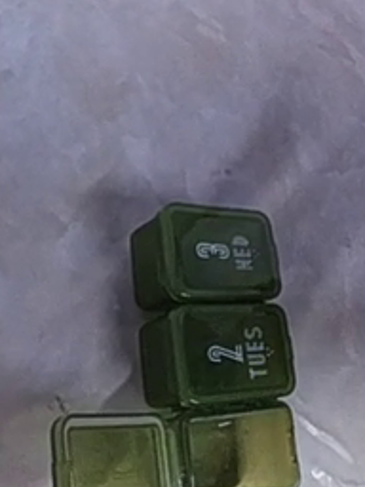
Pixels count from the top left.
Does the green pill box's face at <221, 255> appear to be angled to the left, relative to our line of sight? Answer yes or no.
No
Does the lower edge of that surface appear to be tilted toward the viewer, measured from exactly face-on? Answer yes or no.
Yes
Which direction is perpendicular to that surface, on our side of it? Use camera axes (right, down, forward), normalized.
[0.55, -0.30, -0.78]
